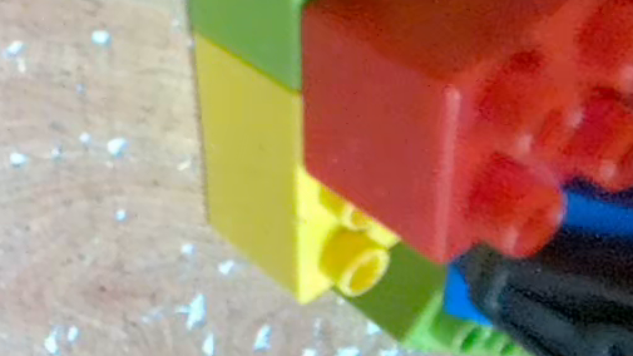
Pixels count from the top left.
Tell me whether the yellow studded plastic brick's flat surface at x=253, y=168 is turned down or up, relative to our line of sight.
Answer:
Down.
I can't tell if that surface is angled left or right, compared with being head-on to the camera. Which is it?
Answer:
Left.
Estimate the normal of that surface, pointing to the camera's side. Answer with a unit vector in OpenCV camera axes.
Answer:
(-0.60, 0.59, -0.54)
